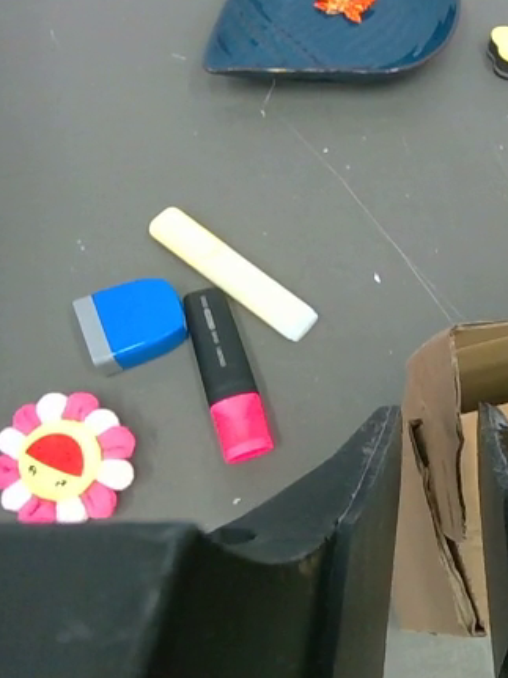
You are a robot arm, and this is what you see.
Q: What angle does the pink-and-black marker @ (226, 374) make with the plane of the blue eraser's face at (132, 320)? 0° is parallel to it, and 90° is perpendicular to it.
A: 4°
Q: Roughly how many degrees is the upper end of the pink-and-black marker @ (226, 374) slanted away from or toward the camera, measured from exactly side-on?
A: away by 25°
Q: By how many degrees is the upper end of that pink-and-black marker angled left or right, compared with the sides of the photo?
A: left by 16°
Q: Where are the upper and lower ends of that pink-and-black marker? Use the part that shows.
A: (202, 289) and (251, 458)
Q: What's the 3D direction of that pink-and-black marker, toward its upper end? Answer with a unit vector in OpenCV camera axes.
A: (-0.26, -0.86, 0.45)
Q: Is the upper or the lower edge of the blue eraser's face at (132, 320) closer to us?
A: lower
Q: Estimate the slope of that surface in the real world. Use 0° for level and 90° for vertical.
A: 4°
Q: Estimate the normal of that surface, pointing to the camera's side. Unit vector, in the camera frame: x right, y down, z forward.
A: (-0.03, -0.40, -0.92)
